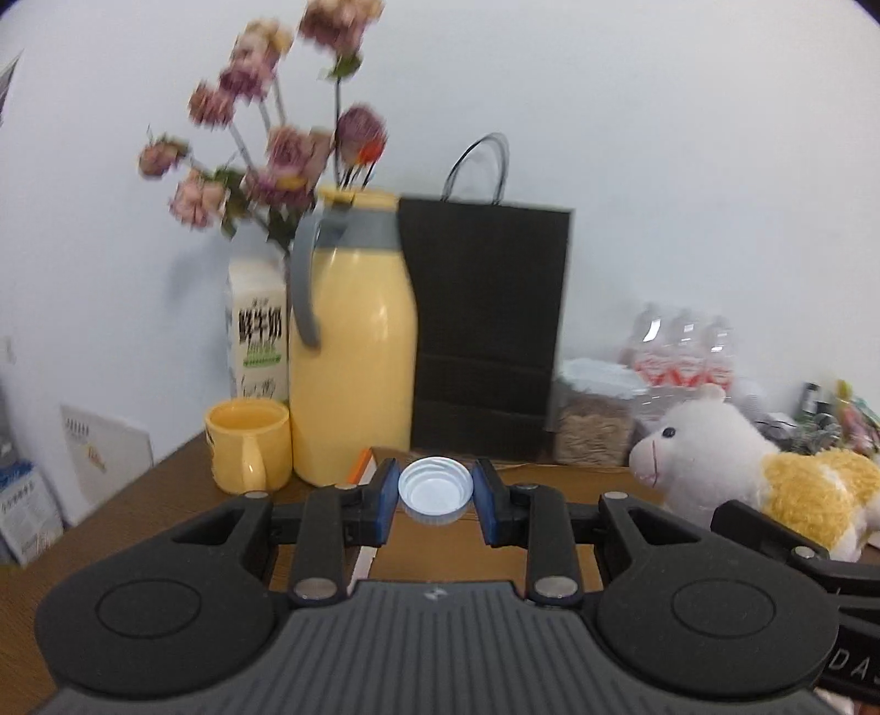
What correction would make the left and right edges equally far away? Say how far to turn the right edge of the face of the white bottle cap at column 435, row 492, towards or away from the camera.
Turn it 1 deg away from the camera.

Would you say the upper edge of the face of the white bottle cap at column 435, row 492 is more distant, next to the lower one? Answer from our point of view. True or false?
True.

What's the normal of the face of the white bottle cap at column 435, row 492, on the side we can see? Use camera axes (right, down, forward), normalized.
x=-0.01, y=-0.67, z=-0.74

